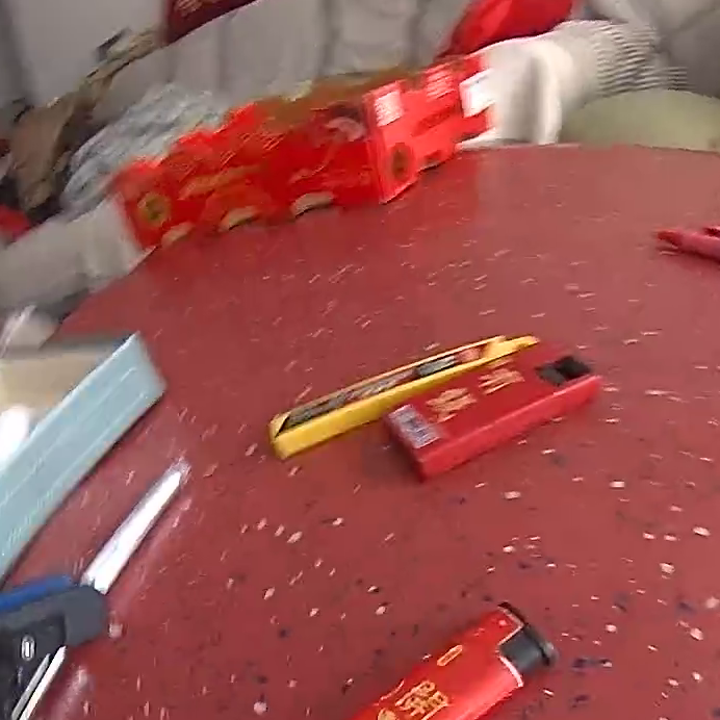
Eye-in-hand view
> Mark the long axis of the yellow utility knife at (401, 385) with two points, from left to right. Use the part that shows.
(271, 444) and (536, 335)
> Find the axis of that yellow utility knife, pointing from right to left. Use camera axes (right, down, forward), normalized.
[-0.92, 0.38, -0.06]
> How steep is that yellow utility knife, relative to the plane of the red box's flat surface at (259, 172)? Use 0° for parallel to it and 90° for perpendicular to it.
41 degrees
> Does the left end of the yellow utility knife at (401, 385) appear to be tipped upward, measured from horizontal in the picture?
no
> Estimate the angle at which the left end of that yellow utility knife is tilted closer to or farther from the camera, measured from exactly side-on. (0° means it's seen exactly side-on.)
6 degrees closer to the camera
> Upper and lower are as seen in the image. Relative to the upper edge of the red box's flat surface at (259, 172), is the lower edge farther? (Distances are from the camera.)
yes
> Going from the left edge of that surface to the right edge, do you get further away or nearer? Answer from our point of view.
nearer
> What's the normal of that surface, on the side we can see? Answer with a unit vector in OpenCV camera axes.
[-0.43, 0.57, -0.70]
